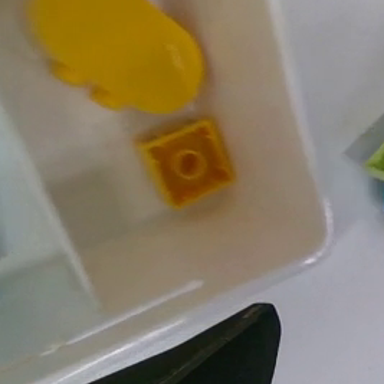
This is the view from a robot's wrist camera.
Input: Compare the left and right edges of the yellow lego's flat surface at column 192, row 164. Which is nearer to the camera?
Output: The left edge.
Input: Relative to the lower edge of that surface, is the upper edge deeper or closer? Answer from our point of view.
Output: Closer.
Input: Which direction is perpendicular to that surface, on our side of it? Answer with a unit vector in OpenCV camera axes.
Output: [0.28, 0.22, -0.93]
